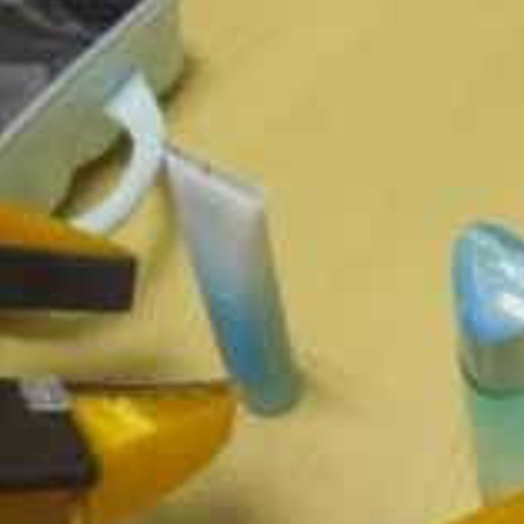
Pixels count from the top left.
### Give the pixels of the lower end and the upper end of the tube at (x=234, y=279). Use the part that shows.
(x=281, y=414) and (x=198, y=141)

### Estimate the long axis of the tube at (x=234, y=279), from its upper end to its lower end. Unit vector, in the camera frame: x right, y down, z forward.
x=0.15, y=0.68, z=0.72

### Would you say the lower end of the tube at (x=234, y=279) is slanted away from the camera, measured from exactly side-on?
yep

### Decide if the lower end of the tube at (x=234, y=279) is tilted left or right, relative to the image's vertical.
right

